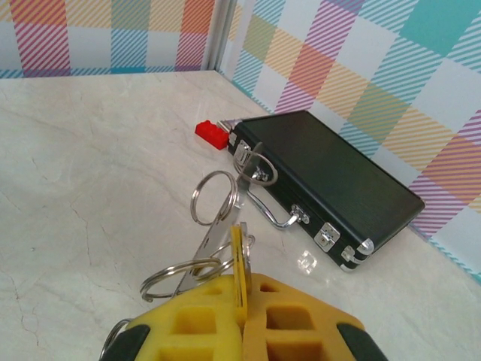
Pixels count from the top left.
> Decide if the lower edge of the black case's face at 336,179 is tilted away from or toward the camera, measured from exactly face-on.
toward
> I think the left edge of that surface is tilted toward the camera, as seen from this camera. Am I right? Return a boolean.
true
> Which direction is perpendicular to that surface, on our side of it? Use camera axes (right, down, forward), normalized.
[0.28, -0.72, -0.64]
